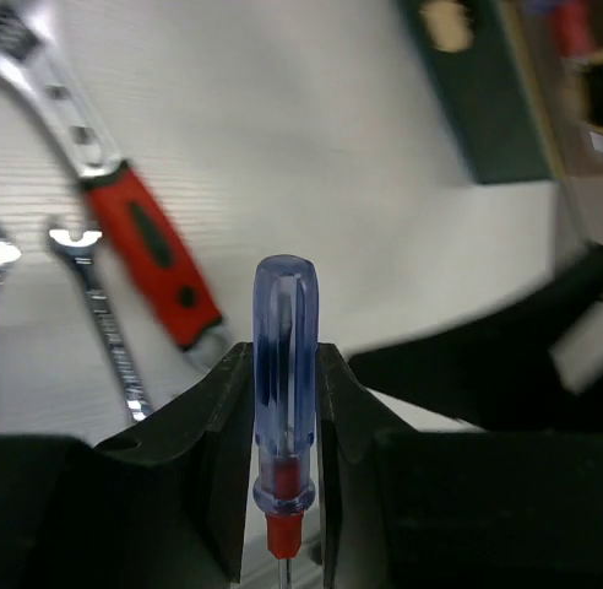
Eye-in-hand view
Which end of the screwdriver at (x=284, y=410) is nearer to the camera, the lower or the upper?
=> upper
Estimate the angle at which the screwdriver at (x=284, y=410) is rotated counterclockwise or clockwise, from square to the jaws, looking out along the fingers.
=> CW by 2°
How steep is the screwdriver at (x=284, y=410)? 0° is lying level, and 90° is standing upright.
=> 9°
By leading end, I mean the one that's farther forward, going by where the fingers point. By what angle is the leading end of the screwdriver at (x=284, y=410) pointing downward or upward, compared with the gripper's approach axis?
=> up by 57°
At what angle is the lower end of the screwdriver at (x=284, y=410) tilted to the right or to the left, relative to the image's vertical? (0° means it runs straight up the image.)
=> 0°
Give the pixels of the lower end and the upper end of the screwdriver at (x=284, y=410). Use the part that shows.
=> (x=283, y=588) and (x=284, y=255)
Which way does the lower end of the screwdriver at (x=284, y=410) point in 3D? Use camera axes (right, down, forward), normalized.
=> (-0.01, 0.96, 0.29)
